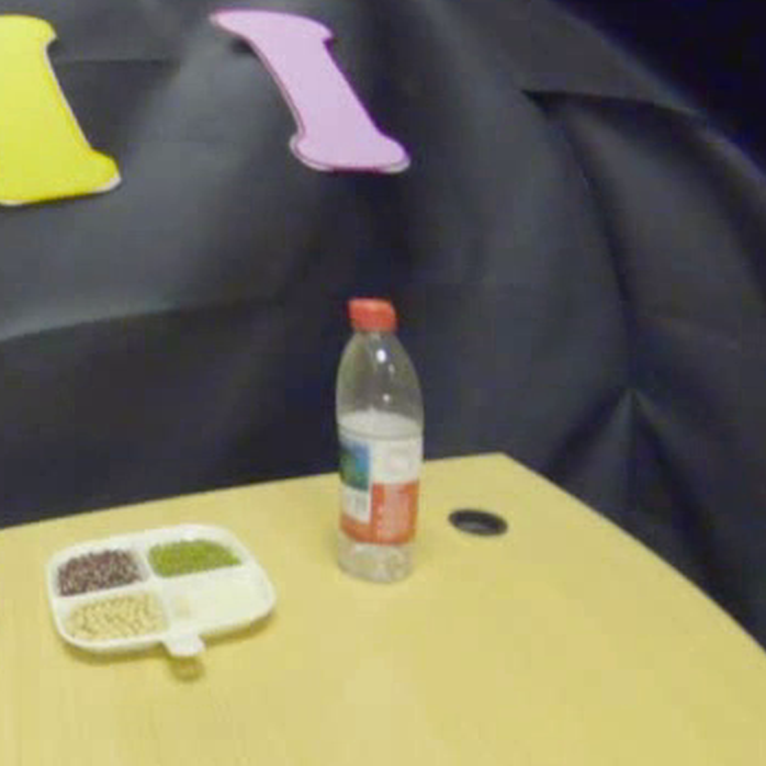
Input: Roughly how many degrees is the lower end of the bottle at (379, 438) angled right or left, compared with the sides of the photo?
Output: 1° right.
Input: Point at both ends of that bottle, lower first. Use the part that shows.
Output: (372, 580) and (368, 298)
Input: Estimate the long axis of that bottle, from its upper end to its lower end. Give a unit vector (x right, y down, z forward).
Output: x=-0.02, y=1.00, z=0.05
